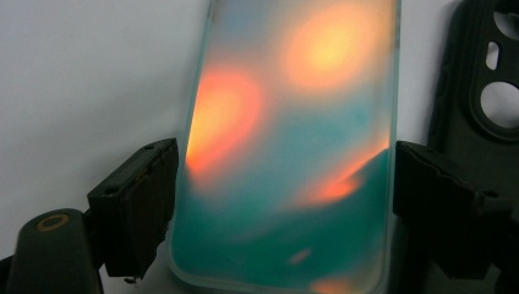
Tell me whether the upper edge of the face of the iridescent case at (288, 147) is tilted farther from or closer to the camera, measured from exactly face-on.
Farther.
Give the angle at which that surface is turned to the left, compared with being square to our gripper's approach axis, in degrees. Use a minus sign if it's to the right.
1
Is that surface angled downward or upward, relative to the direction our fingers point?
Up.
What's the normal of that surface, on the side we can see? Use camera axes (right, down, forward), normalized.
[-0.02, -0.21, -0.98]
